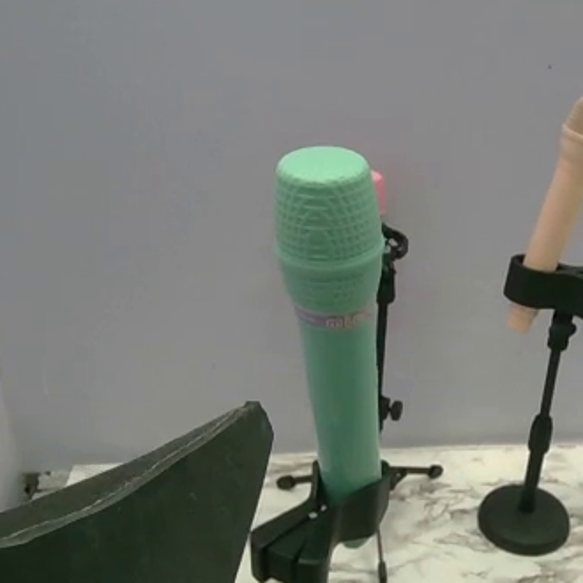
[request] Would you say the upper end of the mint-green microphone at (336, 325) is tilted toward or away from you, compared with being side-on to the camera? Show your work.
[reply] Ends: upper (322, 147); lower (352, 500)
Axis, lower to upper (right, down, forward): (-0.10, -0.80, -0.60)
Result: Toward me
